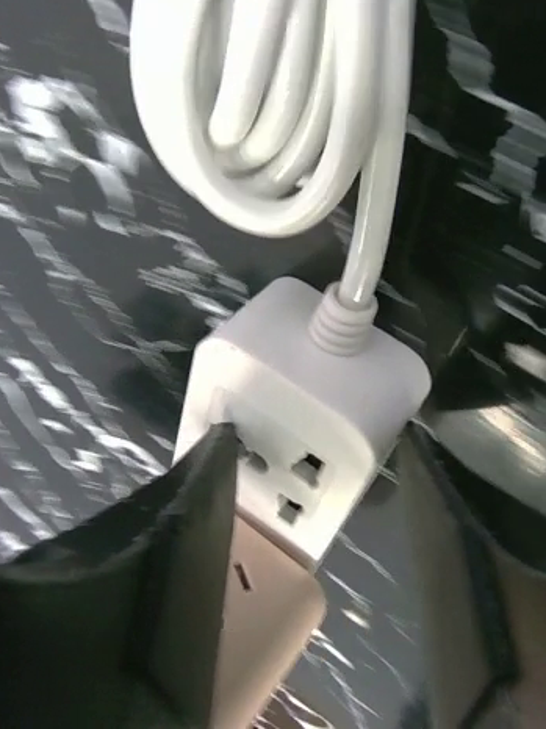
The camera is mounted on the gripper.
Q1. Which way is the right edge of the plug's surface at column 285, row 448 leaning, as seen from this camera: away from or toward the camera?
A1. Toward

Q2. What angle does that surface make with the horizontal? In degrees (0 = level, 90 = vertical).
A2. 7 deg

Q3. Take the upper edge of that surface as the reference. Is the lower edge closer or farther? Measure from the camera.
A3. Farther

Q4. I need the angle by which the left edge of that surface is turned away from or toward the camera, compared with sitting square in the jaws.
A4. 30 deg away

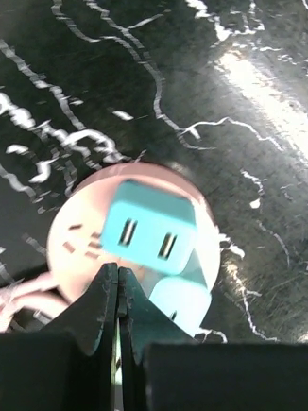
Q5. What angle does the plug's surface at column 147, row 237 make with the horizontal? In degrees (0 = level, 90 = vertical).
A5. 4 deg

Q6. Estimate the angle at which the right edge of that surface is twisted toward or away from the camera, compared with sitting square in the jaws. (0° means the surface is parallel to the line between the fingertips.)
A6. 5 deg toward

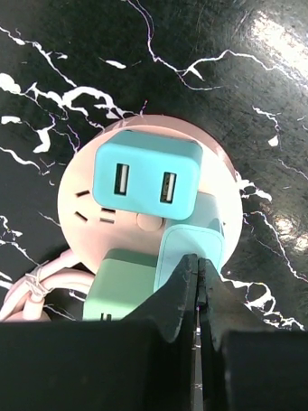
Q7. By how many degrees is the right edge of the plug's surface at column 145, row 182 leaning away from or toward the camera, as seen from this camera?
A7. 9 deg toward

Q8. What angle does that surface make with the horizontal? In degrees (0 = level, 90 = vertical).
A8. 4 deg

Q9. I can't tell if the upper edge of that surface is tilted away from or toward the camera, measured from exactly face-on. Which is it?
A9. Toward

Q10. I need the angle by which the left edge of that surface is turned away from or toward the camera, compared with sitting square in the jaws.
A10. 1 deg toward

